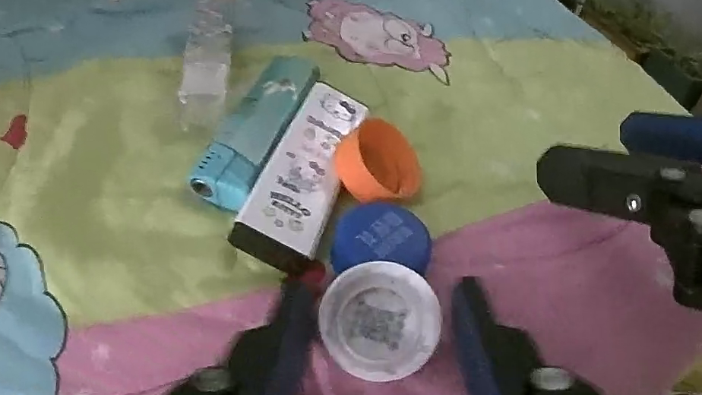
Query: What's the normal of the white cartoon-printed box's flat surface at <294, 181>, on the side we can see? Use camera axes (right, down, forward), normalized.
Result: (0.39, -0.56, -0.73)
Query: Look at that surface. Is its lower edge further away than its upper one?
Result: No.
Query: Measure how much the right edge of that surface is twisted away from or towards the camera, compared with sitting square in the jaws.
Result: Away by 25°.
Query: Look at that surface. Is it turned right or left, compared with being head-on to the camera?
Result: Right.
